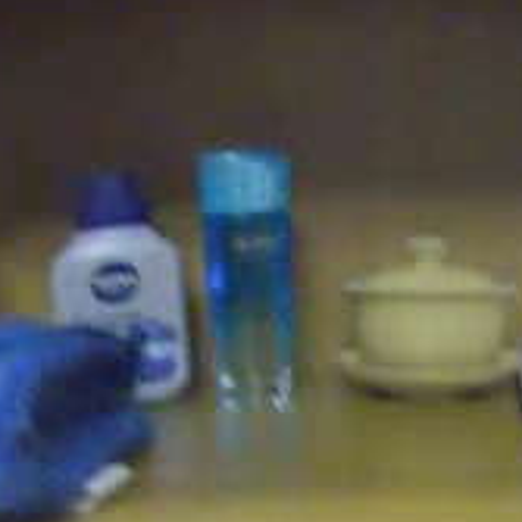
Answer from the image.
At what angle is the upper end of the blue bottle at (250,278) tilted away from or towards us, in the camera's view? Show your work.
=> Ends: upper (243,149); lower (259,409)
Axis, lower to upper (right, down, forward): [-0.06, -0.99, -0.10]
Result: towards us by 7°
